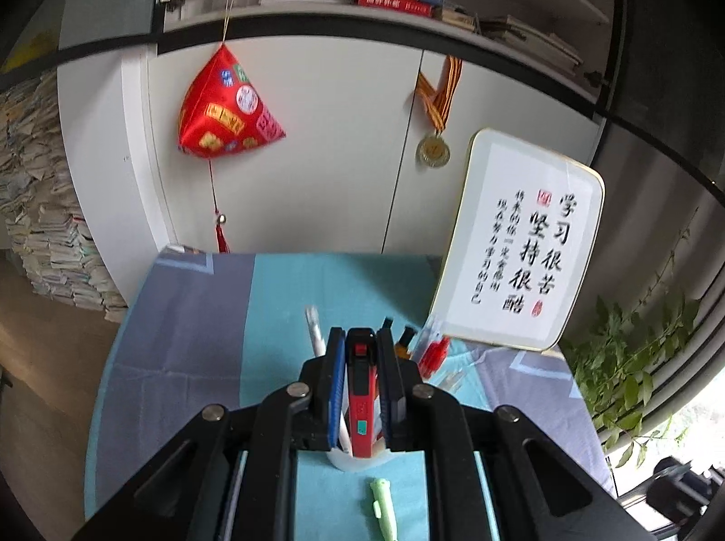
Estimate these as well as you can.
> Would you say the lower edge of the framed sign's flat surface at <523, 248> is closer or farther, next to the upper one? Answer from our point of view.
farther
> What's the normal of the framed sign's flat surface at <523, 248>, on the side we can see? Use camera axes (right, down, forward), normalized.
(-0.12, 0.27, -0.95)
